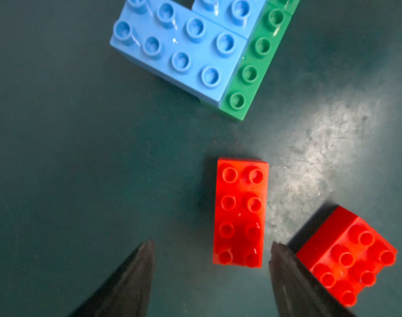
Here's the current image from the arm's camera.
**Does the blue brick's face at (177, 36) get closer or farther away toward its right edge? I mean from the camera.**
closer

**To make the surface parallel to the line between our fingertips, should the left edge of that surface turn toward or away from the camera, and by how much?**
turn it toward the camera by 4°

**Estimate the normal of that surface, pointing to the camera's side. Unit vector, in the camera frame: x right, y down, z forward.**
(-0.14, 0.10, -0.99)

